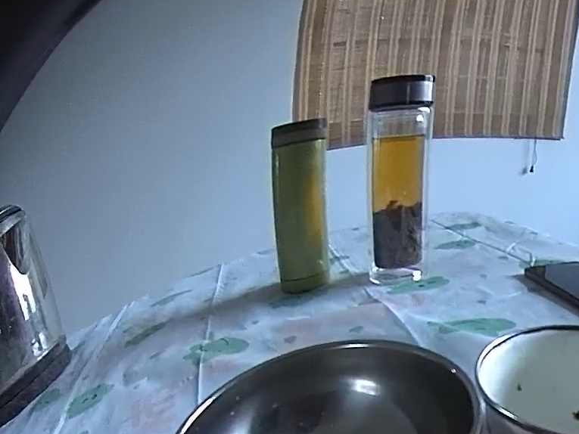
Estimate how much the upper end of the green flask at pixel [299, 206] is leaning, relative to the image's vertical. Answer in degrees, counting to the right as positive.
-2

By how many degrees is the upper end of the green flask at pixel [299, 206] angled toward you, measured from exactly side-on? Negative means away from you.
5

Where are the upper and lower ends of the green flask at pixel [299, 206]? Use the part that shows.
[299, 120] and [305, 292]

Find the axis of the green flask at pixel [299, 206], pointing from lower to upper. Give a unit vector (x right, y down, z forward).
(-0.14, -0.99, -0.11)

